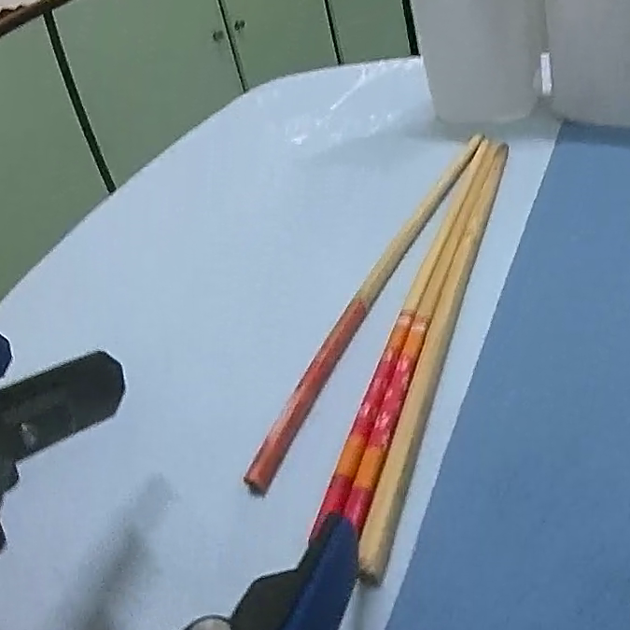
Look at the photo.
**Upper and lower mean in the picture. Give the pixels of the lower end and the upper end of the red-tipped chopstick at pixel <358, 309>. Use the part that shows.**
<250, 489> and <479, 136>

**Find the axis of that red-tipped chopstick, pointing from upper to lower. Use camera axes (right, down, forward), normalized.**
x=-0.46, y=0.64, z=-0.62

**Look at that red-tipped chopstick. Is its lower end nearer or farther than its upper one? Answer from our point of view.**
Nearer

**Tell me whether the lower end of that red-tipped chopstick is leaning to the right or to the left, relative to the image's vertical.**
To the left

